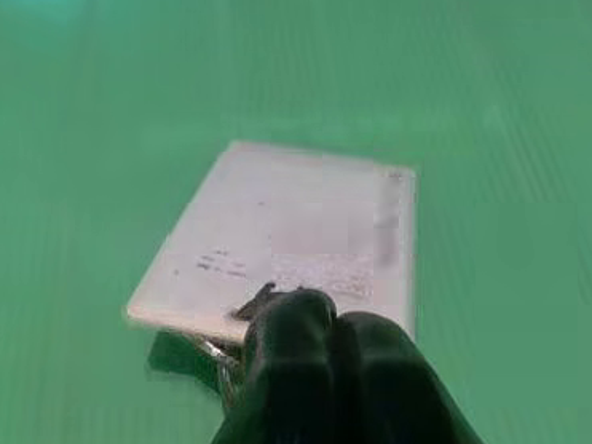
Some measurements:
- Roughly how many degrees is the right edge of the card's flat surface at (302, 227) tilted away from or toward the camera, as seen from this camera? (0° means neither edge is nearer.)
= Away by 5 deg
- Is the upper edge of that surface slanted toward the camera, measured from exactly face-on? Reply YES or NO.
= NO
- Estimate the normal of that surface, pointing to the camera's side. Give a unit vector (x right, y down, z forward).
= (0.06, -0.71, -0.70)
